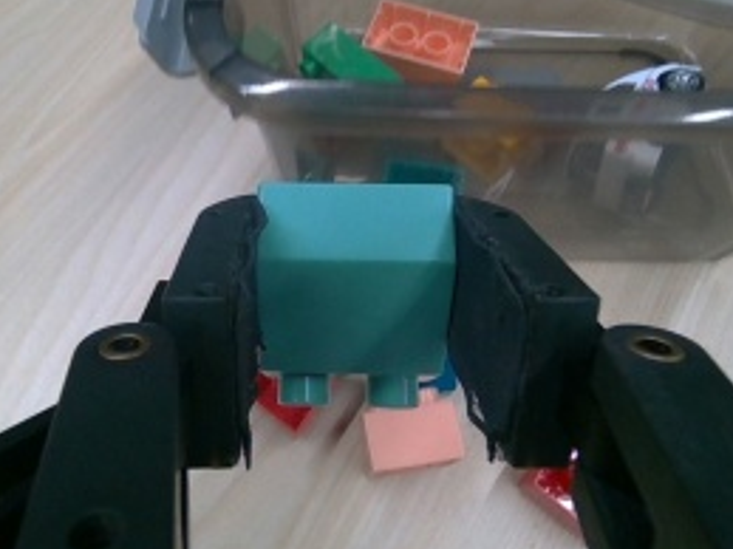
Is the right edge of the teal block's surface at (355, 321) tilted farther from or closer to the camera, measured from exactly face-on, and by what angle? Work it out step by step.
Normal (right, down, forward): [0.06, 0.39, -0.92]
Result: 2° farther from the camera
